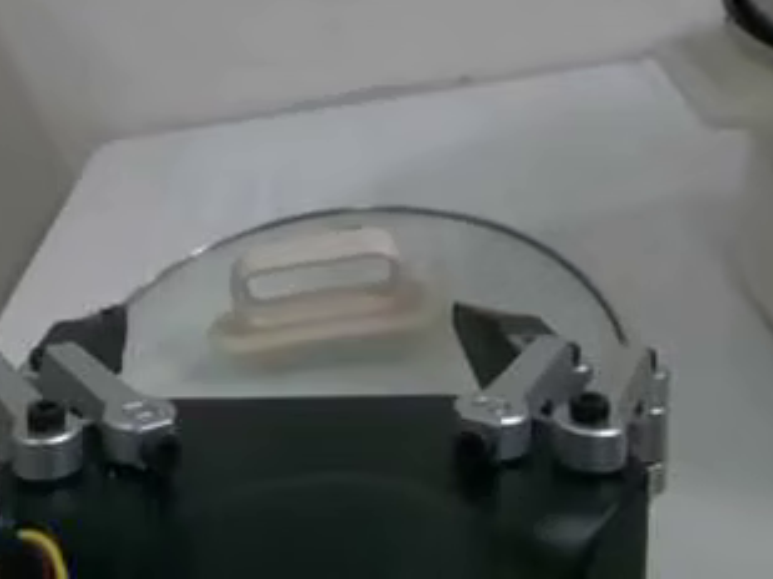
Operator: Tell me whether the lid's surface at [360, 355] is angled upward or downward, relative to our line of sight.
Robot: up
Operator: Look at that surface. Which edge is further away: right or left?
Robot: left
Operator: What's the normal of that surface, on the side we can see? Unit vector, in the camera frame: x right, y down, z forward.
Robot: x=-0.12, y=-0.80, z=-0.58
